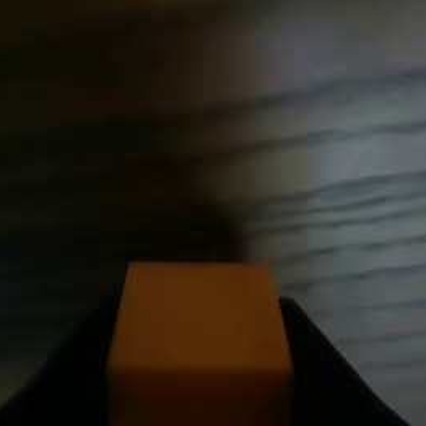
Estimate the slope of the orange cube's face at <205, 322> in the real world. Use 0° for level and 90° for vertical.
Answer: 82°
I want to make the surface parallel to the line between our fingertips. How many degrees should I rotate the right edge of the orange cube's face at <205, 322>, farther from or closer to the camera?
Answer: turn it 1° farther from the camera
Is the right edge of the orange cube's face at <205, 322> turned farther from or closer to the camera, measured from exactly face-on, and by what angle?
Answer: 1° farther from the camera
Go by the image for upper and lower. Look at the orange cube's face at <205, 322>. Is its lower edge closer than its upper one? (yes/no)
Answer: yes
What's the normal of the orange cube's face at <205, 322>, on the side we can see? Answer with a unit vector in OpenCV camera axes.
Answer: (0.02, -0.83, -0.55)
